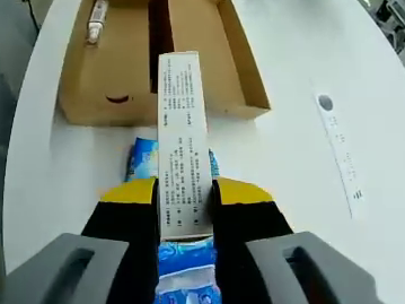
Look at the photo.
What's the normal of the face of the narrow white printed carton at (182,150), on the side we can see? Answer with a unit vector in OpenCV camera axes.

x=0.07, y=-0.33, z=-0.94

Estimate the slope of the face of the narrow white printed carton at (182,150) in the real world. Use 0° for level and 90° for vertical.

10°

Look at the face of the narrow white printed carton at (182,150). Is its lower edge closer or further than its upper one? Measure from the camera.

Closer

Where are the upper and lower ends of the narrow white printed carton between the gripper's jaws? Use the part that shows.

(178,51) and (186,239)

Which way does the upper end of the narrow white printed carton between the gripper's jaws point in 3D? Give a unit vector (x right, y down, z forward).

x=-0.08, y=-0.94, z=0.32

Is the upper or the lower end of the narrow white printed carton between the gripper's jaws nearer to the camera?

The lower end

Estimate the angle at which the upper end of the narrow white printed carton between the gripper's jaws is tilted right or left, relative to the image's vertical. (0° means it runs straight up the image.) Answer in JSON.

{"direction": "left", "degrees": 2}

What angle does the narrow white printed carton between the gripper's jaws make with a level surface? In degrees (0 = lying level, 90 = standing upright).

1°

